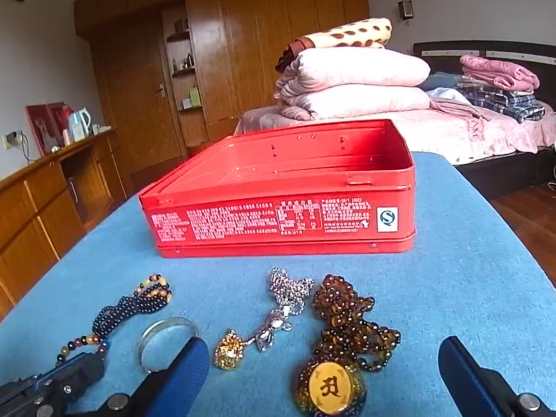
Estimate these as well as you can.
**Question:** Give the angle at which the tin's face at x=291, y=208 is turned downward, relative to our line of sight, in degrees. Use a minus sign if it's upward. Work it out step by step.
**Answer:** Normal (right, down, forward): (-0.26, 0.42, -0.87)
Result: 26

